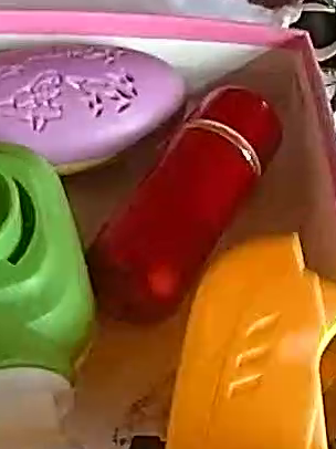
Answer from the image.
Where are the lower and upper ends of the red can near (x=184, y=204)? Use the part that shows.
(x=112, y=316) and (x=258, y=94)
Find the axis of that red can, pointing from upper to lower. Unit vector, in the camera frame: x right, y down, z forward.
[-0.48, 0.73, -0.49]
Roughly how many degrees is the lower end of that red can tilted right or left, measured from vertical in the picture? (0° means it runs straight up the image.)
Left by 33°.
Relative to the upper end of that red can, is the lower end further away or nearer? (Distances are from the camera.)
Nearer.
